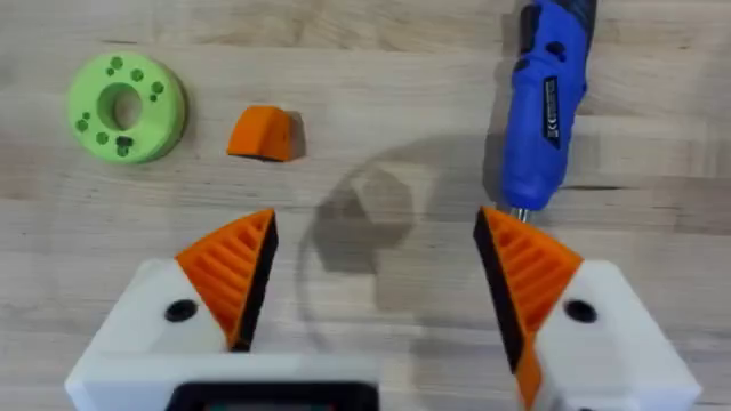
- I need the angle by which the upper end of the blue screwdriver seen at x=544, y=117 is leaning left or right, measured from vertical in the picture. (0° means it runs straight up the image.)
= Right by 11°.
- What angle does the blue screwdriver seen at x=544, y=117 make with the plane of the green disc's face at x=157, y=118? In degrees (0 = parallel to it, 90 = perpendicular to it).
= 3°.
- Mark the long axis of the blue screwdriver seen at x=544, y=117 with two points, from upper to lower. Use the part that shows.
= x=566, y=0 and x=525, y=221
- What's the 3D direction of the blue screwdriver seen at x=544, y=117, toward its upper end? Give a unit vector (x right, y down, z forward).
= (0.19, -0.98, 0.00)
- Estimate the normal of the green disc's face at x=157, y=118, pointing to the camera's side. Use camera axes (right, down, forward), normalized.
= (-0.05, 0.05, -1.00)
